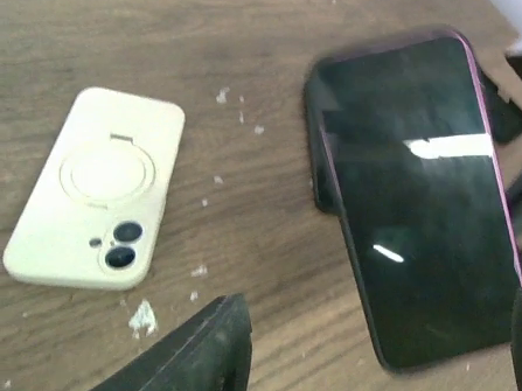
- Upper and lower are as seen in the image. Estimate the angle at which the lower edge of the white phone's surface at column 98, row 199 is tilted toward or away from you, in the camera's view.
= 31° toward me
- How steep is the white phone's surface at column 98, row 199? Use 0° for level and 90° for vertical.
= 0°
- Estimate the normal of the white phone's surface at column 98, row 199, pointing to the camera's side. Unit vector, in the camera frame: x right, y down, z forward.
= x=0.20, y=-0.51, z=-0.83
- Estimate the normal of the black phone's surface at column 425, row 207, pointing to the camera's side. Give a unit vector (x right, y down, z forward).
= x=-0.16, y=0.18, z=-0.97
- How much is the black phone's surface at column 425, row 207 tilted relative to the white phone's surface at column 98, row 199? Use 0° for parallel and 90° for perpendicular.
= 47°
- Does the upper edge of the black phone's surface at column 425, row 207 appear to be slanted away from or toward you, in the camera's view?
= toward me
